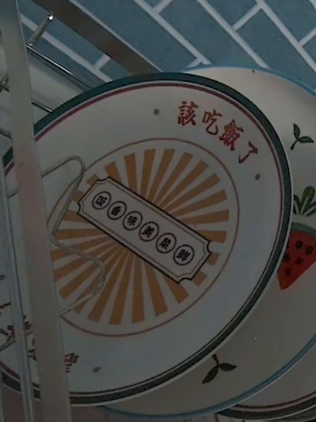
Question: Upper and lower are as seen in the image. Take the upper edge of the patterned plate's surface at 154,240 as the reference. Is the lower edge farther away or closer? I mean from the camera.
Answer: closer

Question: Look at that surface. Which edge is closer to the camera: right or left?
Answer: the right edge

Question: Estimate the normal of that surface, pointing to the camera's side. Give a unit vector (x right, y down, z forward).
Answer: [-0.43, -0.50, -0.75]

